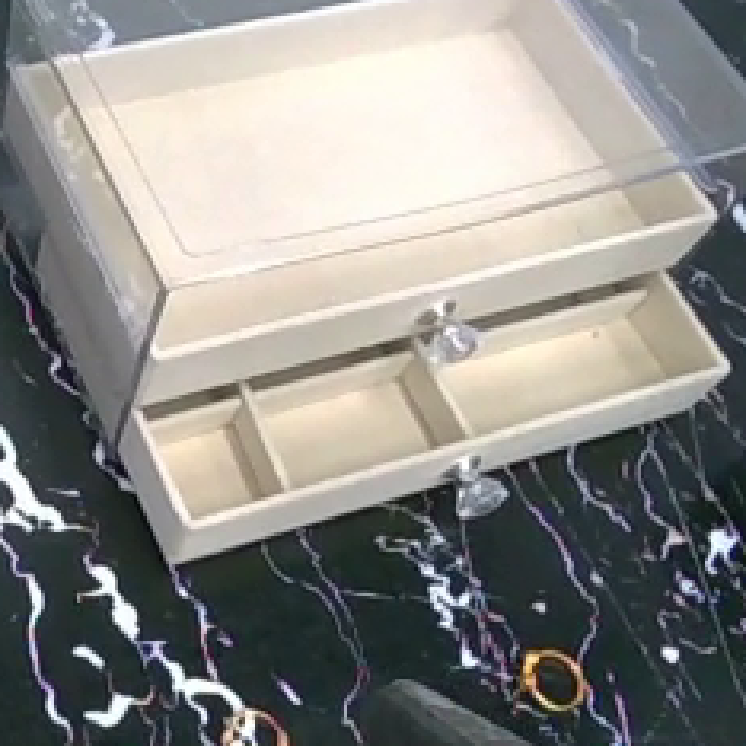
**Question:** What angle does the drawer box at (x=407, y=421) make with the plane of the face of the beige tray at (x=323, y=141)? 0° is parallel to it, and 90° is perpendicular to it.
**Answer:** 2 degrees

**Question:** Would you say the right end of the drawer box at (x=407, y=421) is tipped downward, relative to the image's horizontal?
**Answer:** no

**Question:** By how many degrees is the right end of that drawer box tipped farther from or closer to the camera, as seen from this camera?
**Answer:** 35 degrees farther from the camera

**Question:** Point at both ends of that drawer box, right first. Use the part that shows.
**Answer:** (x=716, y=328) and (x=136, y=503)

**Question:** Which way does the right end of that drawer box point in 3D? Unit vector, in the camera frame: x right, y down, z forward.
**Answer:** x=0.82, y=-0.23, z=0.53

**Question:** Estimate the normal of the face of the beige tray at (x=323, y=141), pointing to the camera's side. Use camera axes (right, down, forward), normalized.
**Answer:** x=0.36, y=-0.58, z=-0.73

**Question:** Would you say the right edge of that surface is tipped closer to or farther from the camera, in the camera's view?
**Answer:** farther from the camera

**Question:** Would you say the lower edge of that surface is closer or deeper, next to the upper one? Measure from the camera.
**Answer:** closer

